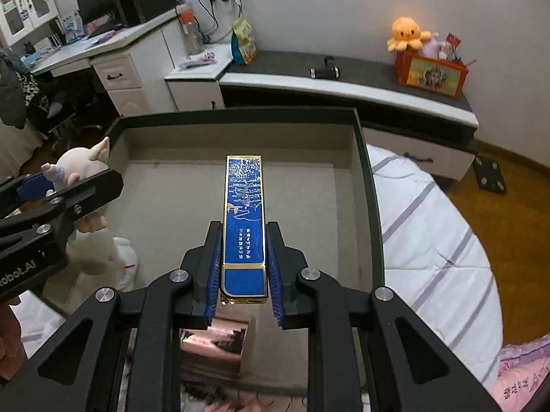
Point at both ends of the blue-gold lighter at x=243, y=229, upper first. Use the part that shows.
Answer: x=243, y=155 and x=243, y=302
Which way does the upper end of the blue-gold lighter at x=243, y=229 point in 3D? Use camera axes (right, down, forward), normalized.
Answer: [-0.09, -0.81, 0.58]
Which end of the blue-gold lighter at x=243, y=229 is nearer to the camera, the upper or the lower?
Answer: the lower end
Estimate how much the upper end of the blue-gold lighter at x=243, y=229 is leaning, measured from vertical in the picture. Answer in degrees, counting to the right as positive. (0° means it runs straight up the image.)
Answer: 0
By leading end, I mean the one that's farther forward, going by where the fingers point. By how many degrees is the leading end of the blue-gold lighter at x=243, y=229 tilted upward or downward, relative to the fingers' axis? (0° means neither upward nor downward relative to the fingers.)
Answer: 31 degrees upward
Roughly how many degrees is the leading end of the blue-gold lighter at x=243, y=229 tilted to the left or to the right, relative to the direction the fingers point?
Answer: 0 degrees
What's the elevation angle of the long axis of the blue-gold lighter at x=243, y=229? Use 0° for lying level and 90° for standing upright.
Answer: 2 degrees
